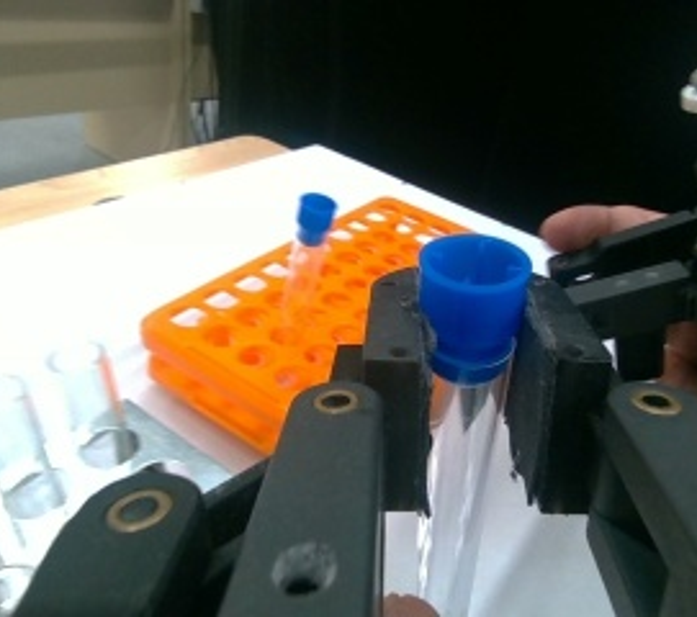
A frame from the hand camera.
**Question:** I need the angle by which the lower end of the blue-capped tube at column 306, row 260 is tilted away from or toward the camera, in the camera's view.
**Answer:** away from the camera by 38 deg

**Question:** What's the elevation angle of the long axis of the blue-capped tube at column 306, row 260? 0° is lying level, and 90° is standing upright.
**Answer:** 81 deg

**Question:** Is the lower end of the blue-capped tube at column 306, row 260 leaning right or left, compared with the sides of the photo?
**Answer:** left

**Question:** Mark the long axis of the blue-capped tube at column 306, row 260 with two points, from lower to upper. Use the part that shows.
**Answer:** column 291, row 326 and column 321, row 194

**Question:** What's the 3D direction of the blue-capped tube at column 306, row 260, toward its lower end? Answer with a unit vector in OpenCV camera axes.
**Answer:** x=-0.22, y=0.72, z=0.65

